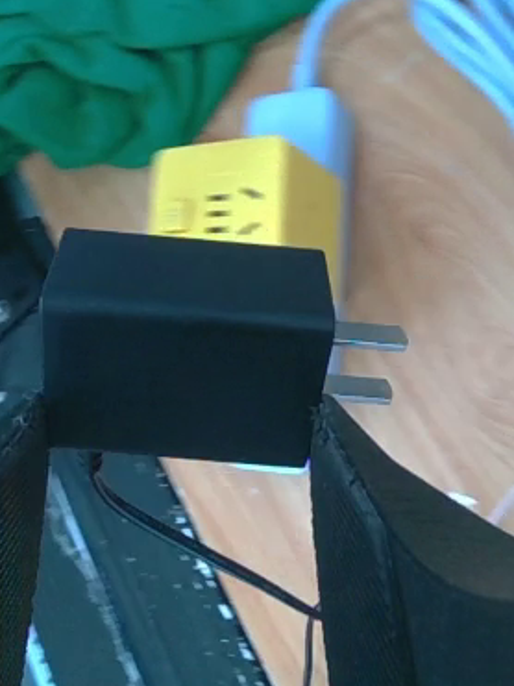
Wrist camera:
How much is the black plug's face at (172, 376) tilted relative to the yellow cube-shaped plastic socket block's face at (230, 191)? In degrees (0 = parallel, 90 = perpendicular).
49°
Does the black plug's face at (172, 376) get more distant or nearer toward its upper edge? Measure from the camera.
nearer
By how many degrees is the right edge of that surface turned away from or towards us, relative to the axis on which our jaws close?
towards us by 1°
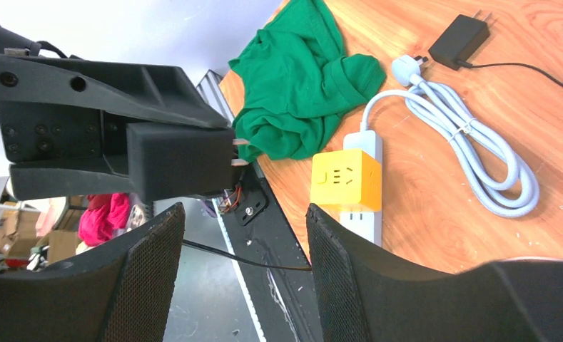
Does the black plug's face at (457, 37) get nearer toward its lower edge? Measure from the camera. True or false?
true
